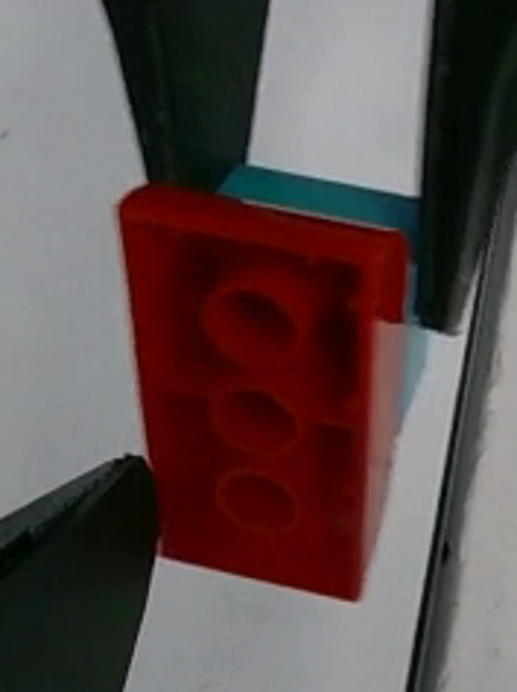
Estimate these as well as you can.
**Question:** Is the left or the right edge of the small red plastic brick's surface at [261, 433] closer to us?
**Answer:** right

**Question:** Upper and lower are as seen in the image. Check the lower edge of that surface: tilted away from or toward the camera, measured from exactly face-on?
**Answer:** away

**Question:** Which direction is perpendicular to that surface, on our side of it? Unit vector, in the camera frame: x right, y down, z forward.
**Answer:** (-0.30, 0.62, -0.73)

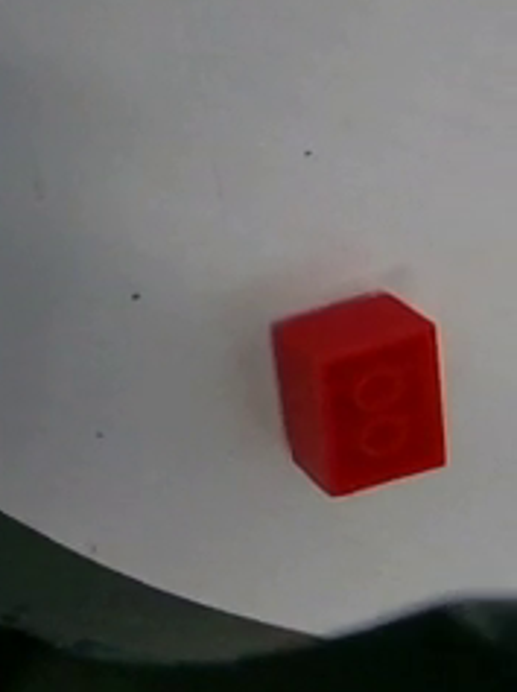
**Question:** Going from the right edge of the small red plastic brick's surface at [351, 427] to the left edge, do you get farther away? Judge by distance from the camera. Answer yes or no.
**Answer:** no

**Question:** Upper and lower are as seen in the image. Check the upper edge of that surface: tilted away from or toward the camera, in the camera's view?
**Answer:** toward

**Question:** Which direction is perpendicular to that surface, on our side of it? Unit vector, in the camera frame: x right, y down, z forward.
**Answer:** (0.43, 0.45, -0.78)

